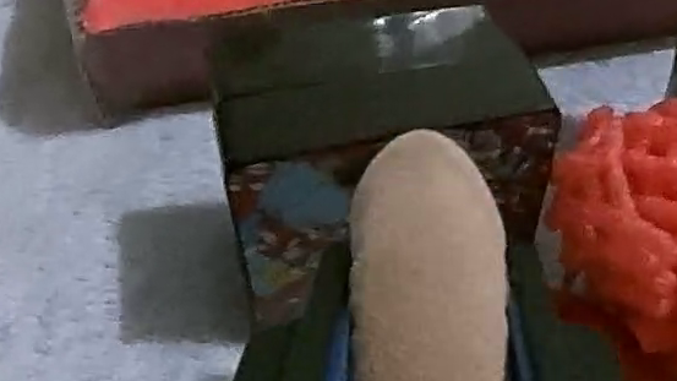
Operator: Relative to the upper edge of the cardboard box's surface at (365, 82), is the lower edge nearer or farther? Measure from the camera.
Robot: nearer
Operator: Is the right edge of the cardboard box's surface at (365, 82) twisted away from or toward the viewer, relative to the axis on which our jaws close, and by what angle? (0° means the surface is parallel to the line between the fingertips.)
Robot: away from the viewer by 3 deg
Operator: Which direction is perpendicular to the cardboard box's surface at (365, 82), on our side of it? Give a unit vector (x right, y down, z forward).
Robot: [-0.02, -0.66, -0.75]
